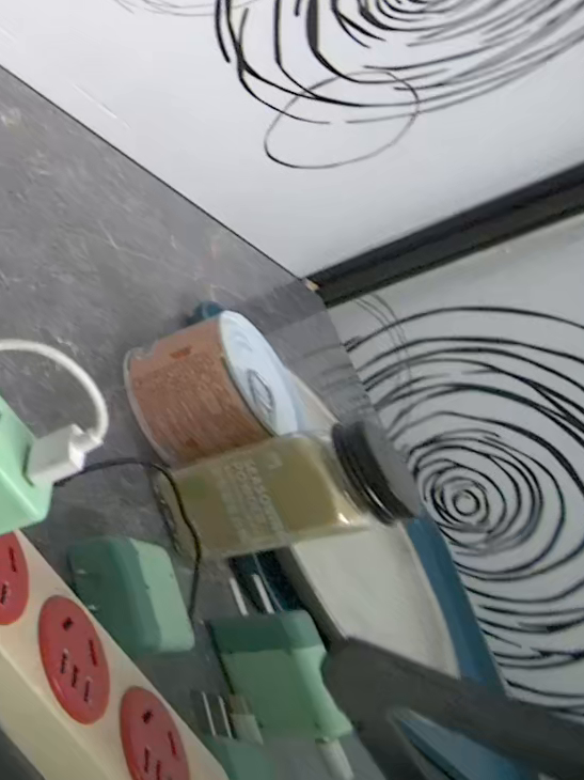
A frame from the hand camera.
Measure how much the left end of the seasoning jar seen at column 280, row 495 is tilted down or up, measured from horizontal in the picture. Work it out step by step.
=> Ends: left column 168, row 522; right column 407, row 466
Result: Down by 13 degrees
